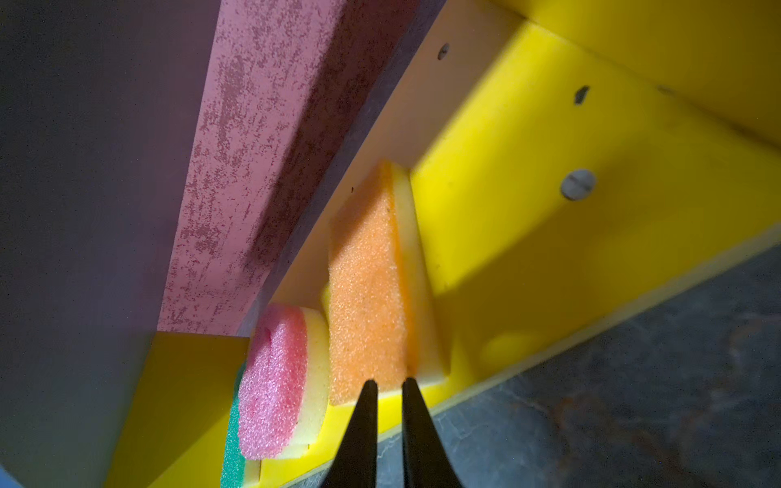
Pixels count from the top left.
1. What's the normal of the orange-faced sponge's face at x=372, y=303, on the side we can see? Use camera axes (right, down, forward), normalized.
[-0.77, -0.24, -0.59]
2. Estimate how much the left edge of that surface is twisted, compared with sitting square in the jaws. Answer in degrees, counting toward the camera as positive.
-52
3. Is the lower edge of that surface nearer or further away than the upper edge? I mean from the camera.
Nearer.
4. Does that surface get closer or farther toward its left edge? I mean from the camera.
Farther.
